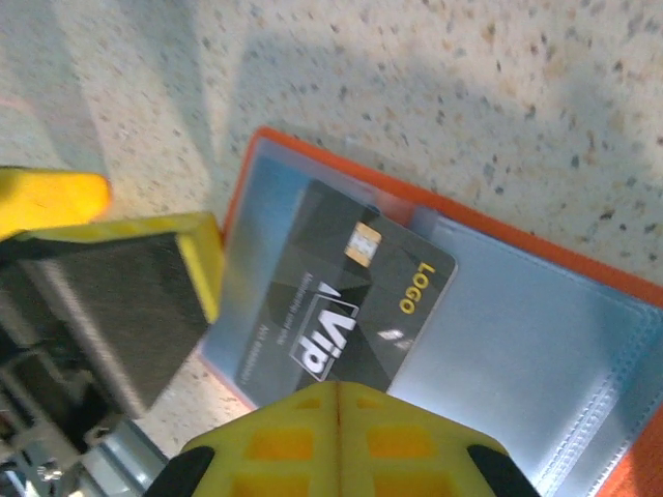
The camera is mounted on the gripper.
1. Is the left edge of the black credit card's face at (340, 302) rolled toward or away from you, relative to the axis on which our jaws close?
away
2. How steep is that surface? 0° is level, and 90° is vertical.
4 degrees
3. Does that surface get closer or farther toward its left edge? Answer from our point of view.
farther
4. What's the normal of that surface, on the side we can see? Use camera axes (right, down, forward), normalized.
x=-0.58, y=0.03, z=-0.81
